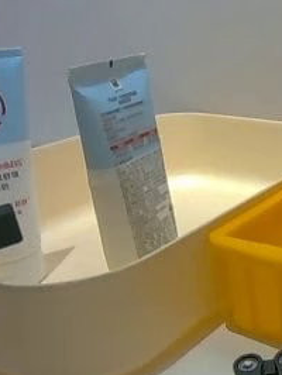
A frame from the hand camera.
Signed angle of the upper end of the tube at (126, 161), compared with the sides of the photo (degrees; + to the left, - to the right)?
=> 11
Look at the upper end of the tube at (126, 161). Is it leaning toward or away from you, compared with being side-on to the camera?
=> toward
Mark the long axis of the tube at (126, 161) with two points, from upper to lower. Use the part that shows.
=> (105, 56) and (146, 261)
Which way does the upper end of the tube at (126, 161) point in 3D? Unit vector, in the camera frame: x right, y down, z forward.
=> (-0.17, -0.97, -0.18)
